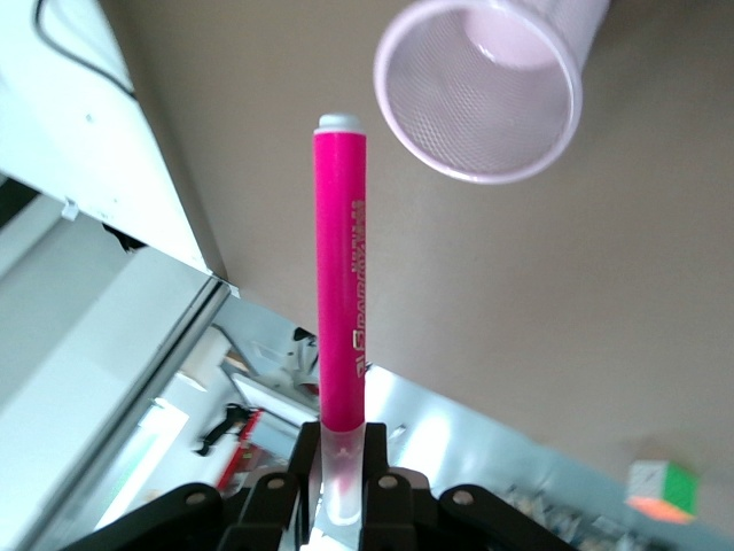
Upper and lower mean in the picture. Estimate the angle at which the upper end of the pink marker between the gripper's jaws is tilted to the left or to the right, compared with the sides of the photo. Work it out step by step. Ends: upper (339, 114); lower (344, 525)
Result: Left by 1°
